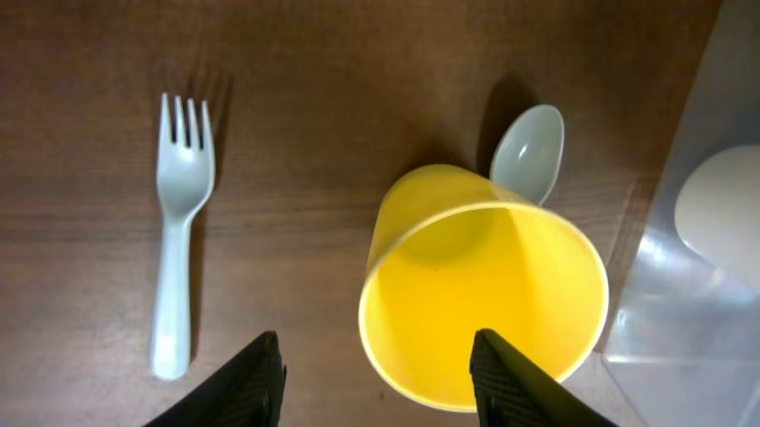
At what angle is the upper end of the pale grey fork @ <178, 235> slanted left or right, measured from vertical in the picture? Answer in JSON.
{"direction": "right", "degrees": 6}
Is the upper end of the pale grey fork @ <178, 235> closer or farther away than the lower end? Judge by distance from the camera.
closer
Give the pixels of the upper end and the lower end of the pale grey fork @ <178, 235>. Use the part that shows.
<192, 99> and <164, 380>
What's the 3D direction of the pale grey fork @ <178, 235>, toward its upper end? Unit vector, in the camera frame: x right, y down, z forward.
x=0.26, y=-0.91, z=-0.32
